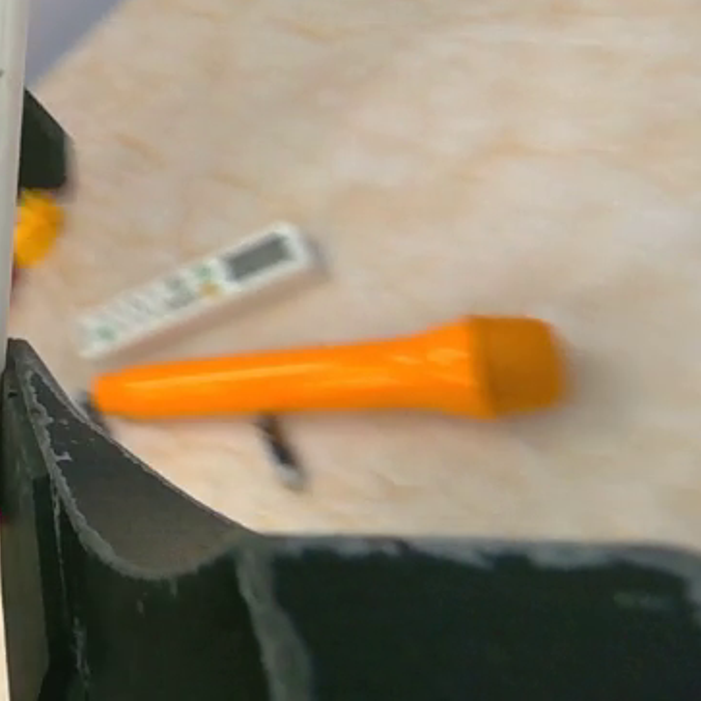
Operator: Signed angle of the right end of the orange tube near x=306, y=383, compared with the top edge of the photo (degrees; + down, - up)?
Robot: -4
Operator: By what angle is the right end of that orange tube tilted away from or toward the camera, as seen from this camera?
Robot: 22 degrees toward the camera
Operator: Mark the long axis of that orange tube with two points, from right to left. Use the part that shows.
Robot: x=564, y=365 and x=91, y=397
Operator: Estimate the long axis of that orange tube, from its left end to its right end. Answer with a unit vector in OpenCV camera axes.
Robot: x=0.95, y=-0.12, z=-0.30
